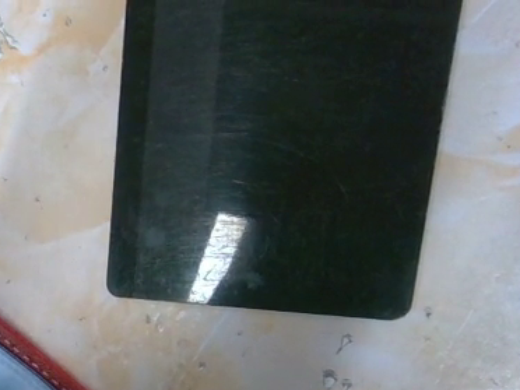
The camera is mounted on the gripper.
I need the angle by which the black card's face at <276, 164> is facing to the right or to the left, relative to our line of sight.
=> 6 deg to the left
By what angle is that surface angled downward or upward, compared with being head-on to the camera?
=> 7 deg upward
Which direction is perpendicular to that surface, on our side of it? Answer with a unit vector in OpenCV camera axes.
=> (-0.12, -0.07, -0.99)
